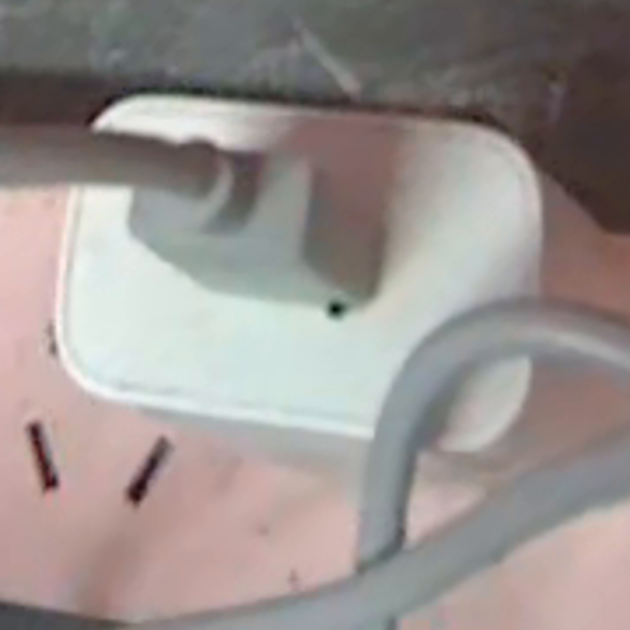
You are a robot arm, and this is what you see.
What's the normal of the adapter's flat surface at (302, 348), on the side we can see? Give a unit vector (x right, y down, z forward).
[-0.30, -0.13, -0.95]
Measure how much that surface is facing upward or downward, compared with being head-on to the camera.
7 deg up.
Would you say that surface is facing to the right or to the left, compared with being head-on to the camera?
Left.
